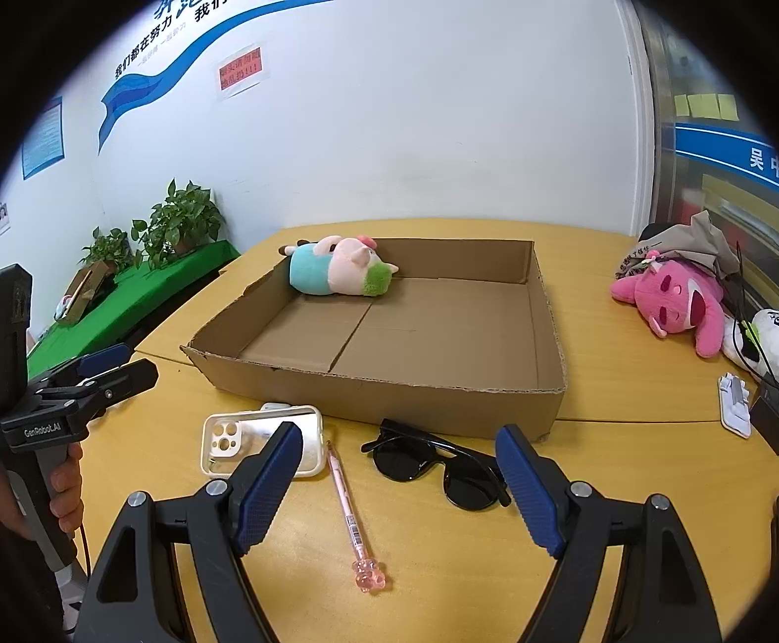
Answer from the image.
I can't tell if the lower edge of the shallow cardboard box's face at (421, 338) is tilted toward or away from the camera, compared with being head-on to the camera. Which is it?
toward
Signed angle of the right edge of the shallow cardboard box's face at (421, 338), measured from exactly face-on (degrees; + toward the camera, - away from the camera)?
5
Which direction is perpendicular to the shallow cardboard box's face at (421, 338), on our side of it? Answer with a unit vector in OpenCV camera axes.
x=-0.12, y=-0.82, z=-0.55
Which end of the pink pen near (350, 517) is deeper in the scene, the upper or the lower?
upper
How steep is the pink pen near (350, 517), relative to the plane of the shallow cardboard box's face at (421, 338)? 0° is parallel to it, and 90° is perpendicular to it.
4°
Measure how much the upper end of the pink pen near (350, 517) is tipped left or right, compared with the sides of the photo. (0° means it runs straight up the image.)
left by 17°
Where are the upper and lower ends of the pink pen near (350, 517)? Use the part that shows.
(329, 441) and (375, 591)
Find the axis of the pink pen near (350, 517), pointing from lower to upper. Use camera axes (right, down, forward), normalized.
x=-0.31, y=-0.44, z=0.85
